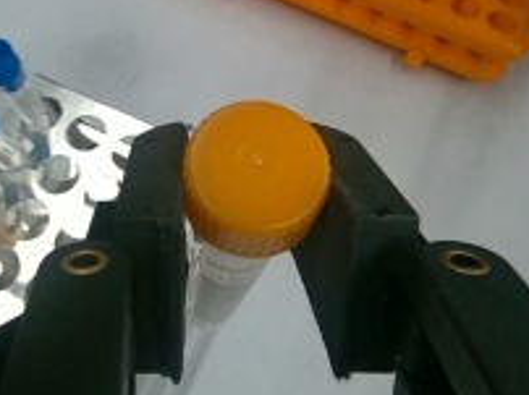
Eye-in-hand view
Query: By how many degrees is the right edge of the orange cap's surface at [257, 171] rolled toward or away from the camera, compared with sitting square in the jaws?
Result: 1 deg toward.
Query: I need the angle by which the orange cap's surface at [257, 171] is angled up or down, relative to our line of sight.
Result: 25 deg up.
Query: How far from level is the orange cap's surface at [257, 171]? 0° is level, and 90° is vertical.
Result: 3 deg.
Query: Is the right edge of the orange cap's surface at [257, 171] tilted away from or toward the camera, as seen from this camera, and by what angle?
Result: 5 deg away.
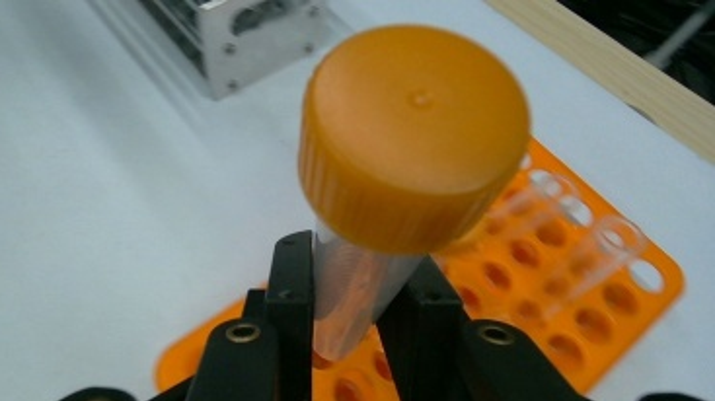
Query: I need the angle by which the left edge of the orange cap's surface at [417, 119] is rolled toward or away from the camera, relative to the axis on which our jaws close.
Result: 0 deg.
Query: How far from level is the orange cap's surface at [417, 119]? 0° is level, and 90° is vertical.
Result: 6 deg.
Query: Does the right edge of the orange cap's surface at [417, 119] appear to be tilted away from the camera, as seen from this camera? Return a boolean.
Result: True
